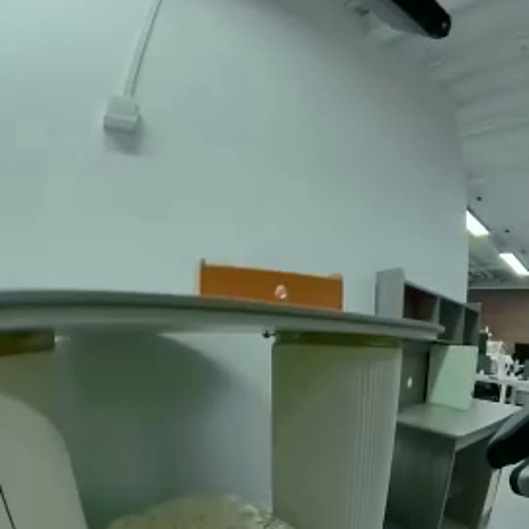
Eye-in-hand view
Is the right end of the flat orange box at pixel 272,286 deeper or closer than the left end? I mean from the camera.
deeper
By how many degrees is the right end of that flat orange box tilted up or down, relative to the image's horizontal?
6 deg down
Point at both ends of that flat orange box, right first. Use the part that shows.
344,295 and 198,280
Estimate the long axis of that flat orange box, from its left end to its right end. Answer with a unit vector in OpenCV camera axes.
[0.94, 0.12, 0.32]
